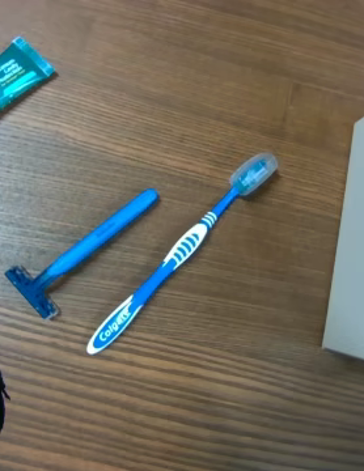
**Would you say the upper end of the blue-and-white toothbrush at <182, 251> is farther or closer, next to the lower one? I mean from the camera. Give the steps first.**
Ends: upper <270, 152>; lower <90, 354>
Axis, lower to upper (right, down, forward): (0.66, -0.73, 0.19)
Result: farther

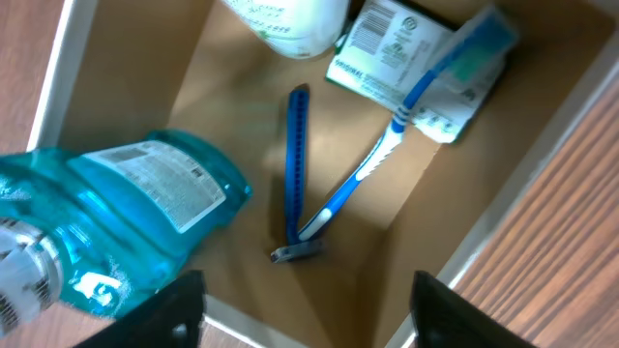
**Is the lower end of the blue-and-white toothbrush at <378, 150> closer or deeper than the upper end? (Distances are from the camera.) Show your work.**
Ends: lower <282, 269>; upper <495, 7>
Axis, upper to lower (right, down, forward): (-0.50, 0.71, 0.50)
Result: deeper

